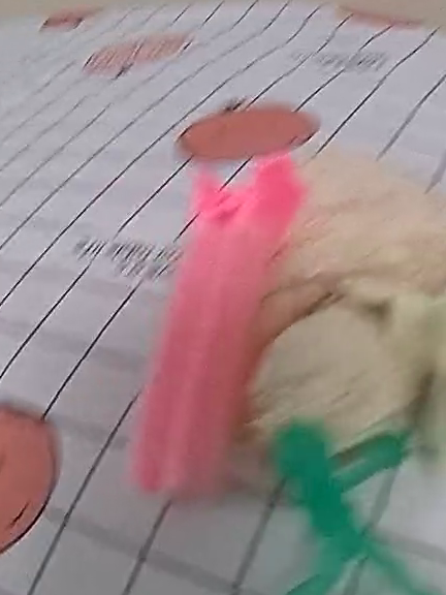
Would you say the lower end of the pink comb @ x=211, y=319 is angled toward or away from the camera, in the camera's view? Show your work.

Ends: lower x=173, y=496; upper x=263, y=148
Axis, upper to lower (right, down, forward): x=-0.21, y=0.87, z=-0.44
Result: Toward

